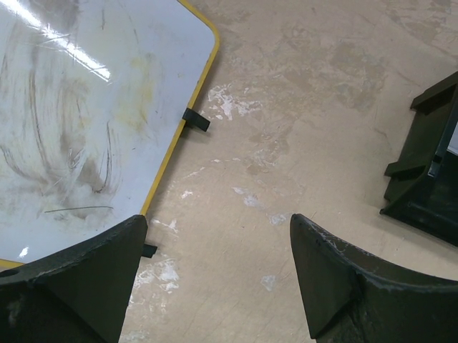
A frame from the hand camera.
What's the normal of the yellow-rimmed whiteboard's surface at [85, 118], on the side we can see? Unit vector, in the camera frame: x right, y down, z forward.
x=0.53, y=0.07, z=-0.84
